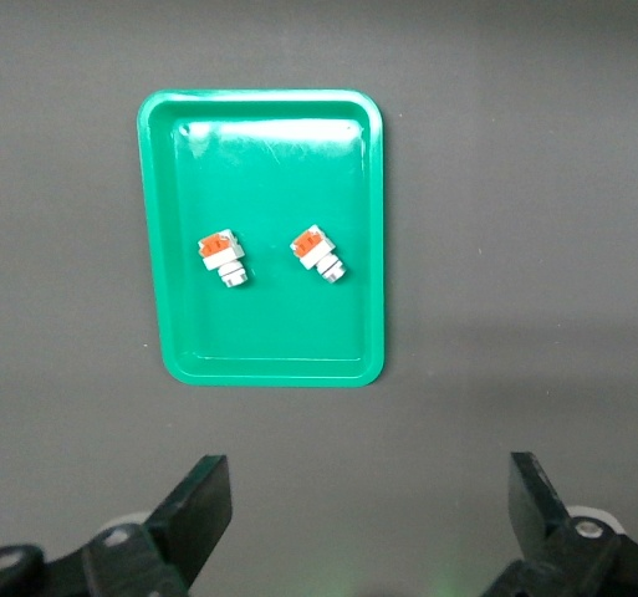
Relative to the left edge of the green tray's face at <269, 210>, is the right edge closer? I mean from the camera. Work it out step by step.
Normal (right, down, forward): x=-0.19, y=0.20, z=-0.96
Result: yes
